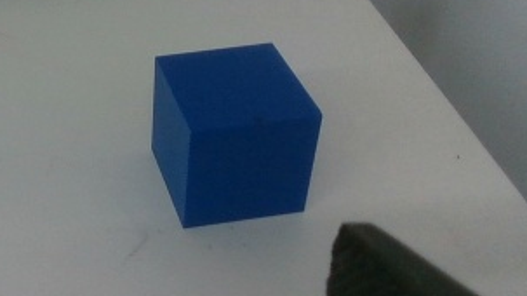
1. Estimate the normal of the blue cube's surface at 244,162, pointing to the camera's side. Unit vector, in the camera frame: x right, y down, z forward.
[0.33, 0.67, -0.67]
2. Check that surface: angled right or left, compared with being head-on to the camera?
right
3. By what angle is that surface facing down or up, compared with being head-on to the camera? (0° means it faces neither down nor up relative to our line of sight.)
46° down
